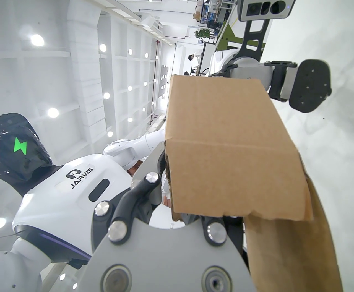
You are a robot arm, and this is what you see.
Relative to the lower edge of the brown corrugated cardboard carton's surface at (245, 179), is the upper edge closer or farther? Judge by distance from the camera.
Farther.
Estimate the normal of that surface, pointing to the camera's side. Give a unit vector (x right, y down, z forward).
[0.01, -0.37, -0.93]
